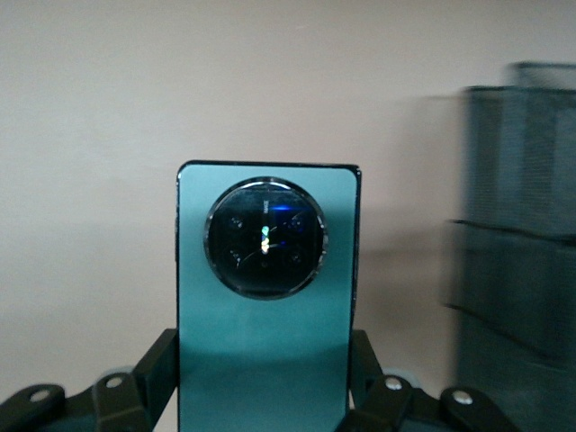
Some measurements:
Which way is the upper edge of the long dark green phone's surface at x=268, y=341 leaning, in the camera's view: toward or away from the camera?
Toward the camera.
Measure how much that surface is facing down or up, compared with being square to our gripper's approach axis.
2° up.
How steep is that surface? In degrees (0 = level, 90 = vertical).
6°.
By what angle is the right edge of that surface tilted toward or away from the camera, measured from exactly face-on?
4° toward the camera.
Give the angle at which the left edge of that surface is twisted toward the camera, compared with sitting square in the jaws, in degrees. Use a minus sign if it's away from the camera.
-1
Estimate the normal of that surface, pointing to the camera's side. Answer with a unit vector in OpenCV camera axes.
(-0.01, 0.08, -1.00)
